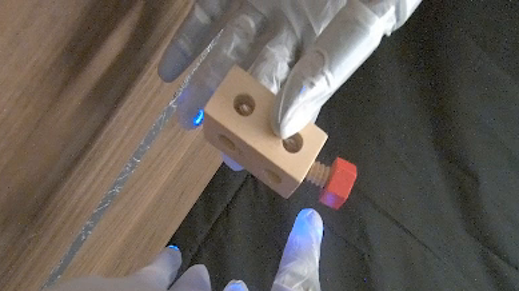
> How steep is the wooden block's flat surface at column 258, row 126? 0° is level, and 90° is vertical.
86°
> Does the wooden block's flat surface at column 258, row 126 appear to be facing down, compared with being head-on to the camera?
No
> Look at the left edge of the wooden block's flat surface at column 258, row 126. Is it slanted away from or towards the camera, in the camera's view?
Towards the camera
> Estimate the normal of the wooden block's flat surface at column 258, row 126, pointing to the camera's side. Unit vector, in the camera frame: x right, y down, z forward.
x=0.15, y=-0.45, z=-0.88
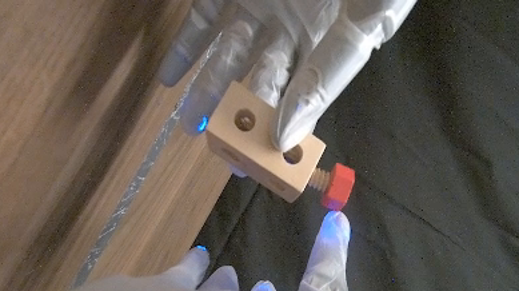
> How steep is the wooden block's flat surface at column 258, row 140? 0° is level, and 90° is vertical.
81°
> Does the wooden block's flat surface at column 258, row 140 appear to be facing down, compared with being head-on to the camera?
No
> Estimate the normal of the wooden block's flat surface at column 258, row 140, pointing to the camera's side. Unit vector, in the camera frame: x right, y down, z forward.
x=0.11, y=-0.34, z=-0.93
